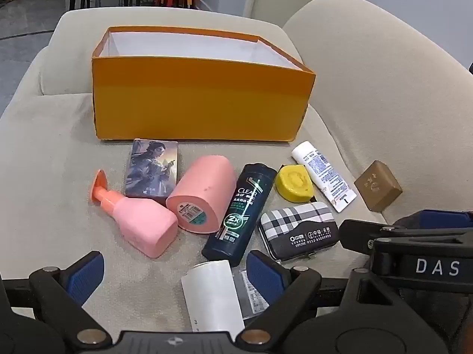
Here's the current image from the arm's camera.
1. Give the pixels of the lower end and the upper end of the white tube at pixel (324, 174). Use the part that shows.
(347, 206) and (299, 143)
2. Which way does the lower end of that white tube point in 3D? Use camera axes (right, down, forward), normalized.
(0.60, 0.77, -0.21)
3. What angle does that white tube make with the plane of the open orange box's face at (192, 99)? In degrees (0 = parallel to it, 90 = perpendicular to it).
56°.
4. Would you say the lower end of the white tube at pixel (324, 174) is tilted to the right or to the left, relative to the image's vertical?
Right.
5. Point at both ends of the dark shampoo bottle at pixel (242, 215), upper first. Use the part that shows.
(263, 163) and (220, 266)
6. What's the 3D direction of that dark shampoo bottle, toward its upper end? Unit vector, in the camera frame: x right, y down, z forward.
(0.32, -0.68, 0.65)
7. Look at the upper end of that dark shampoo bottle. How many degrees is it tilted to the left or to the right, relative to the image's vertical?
Right by 23°.
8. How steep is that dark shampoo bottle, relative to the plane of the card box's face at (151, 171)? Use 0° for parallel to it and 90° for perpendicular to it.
2°.
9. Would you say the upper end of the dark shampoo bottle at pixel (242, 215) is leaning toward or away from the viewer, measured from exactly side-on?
Away.
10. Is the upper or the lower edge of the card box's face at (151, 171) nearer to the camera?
Lower.
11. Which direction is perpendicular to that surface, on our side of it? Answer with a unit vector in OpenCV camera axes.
(0.25, -0.63, -0.73)
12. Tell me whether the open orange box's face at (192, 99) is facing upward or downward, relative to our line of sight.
Down.
